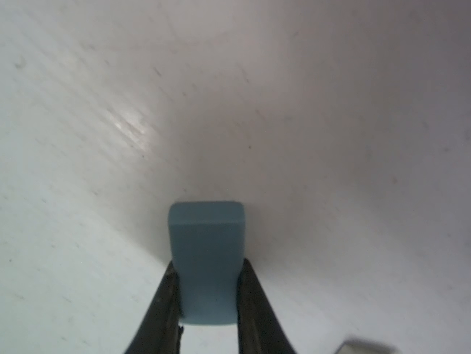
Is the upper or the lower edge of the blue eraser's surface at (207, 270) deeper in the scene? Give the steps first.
Normal (right, down, forward): (0.10, 0.46, -0.88)
Result: lower
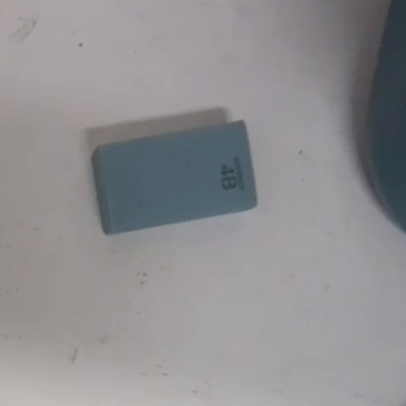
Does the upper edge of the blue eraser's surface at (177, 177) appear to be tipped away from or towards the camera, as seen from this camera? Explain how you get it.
Normal (right, down, forward): (0.36, -0.17, -0.92)
Result: away
